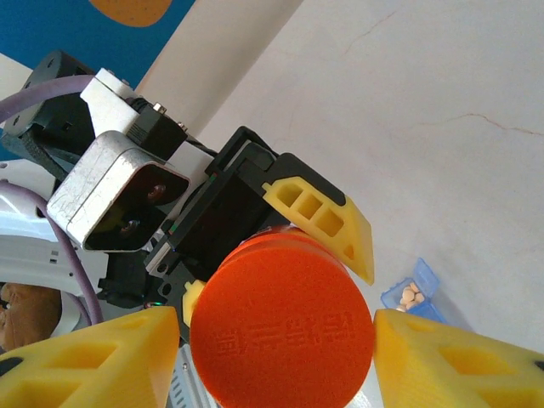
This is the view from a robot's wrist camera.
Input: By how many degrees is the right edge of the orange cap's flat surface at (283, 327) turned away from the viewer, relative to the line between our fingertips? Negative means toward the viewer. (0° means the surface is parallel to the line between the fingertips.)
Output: 1
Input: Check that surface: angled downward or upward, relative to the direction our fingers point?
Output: up
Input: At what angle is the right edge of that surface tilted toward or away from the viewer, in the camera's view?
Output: 3° away
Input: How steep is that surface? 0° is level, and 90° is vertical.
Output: 42°
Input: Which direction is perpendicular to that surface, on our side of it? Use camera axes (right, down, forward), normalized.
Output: x=0.01, y=-0.07, z=-1.00
